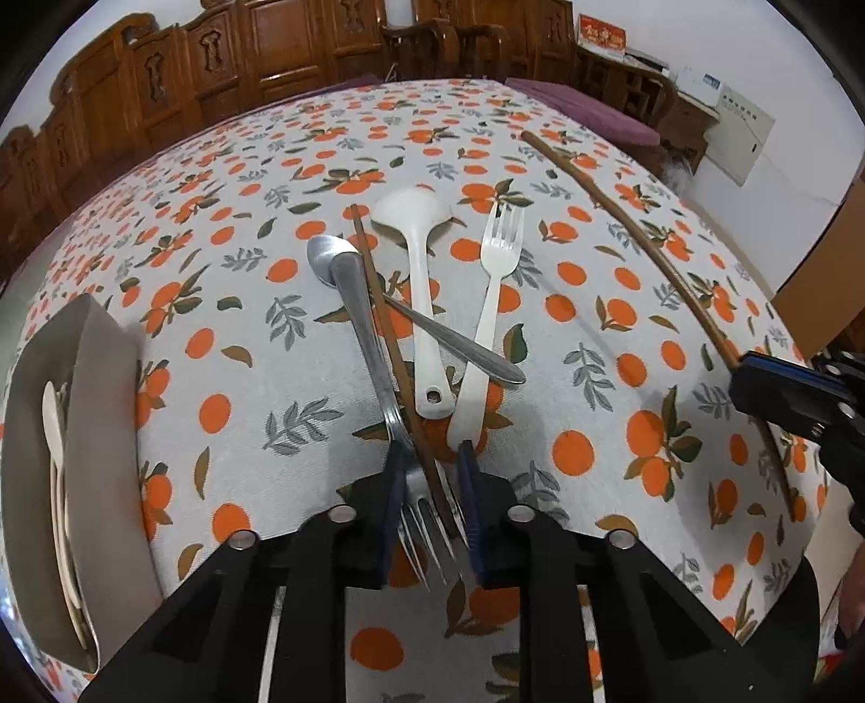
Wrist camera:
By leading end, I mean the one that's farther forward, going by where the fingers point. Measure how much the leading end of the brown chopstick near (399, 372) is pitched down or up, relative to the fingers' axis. Up by 47°.
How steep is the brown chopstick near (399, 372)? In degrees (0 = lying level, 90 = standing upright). 0°.
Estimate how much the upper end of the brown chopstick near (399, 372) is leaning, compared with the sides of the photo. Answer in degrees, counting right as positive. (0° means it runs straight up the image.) -17
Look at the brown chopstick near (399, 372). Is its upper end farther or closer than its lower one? Farther.
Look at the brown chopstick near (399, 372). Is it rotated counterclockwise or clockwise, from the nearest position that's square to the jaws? Counterclockwise.
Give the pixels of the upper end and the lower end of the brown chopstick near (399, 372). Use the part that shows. (352, 204) and (452, 538)
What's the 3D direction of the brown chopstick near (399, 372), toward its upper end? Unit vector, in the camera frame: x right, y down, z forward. x=-0.30, y=-0.82, z=0.49
